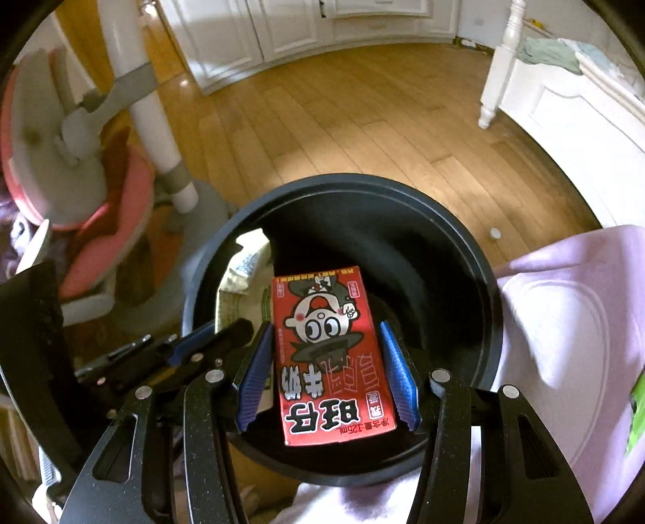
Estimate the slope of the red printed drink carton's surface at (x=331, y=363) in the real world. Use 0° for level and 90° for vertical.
10 deg

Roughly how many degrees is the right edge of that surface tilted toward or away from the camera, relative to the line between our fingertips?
Toward by 2 deg

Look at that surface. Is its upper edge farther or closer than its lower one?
Farther

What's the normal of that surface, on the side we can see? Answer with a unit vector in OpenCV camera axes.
x=-0.04, y=-0.53, z=-0.84

